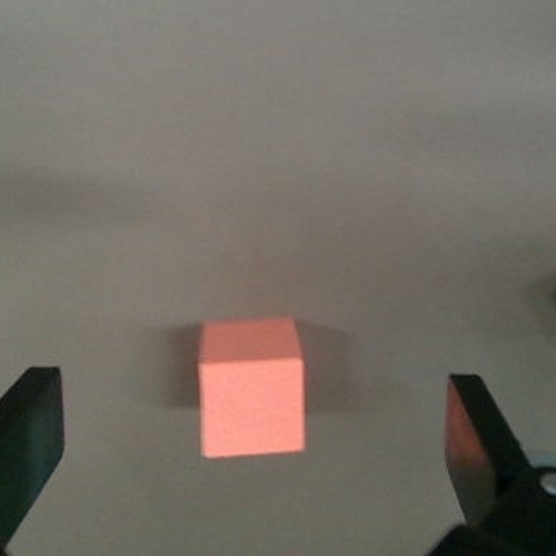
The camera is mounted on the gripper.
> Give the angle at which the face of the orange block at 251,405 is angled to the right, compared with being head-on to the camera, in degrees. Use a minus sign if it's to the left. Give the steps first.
Normal (right, down, forward): (0.08, 0.36, -0.93)
Result: 3
